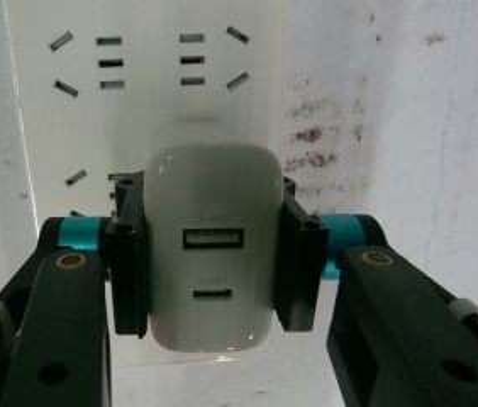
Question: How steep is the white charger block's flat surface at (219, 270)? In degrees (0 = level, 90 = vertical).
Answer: 3 degrees

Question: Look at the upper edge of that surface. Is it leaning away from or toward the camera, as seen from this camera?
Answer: toward the camera

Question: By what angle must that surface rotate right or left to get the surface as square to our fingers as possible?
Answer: turn it 2 degrees left

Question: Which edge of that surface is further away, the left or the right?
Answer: the right edge

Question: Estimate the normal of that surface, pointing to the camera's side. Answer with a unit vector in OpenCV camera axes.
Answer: x=0.22, y=0.23, z=-0.95

